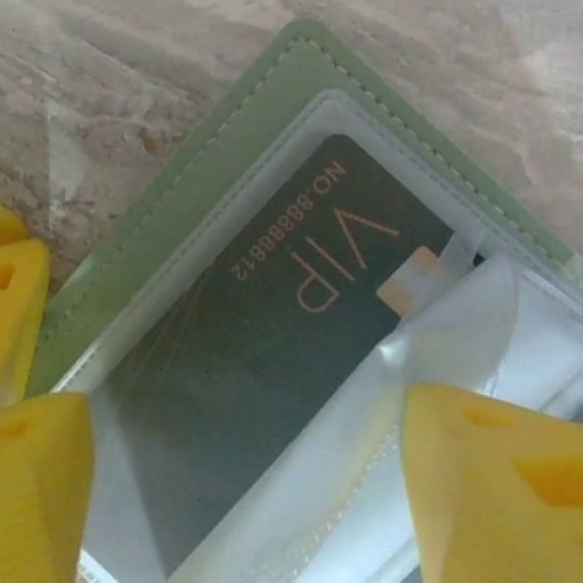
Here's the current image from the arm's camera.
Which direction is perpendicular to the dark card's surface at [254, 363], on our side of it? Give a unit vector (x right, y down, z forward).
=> [-0.22, 0.18, -0.96]
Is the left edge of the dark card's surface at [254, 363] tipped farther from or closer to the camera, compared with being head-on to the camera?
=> Farther from the camera
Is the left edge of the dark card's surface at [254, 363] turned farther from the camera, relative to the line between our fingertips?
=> Yep
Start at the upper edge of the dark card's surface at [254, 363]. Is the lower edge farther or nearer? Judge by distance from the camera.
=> Farther
